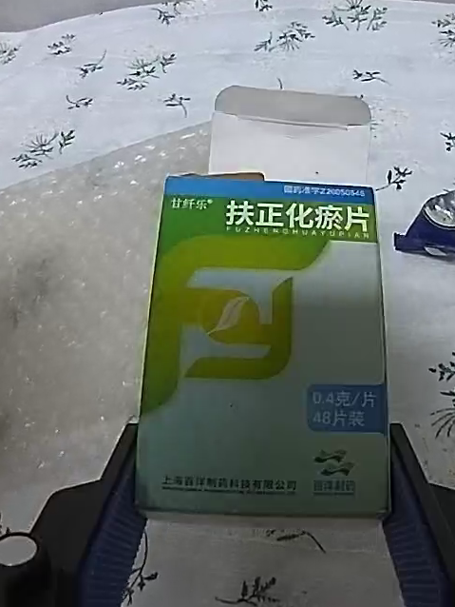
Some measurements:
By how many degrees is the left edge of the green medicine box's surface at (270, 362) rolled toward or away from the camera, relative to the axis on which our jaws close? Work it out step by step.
Normal (right, down, forward): (-0.06, -0.43, -0.90)
Line between the fingertips: (1.00, 0.00, -0.07)
Result: 0 degrees
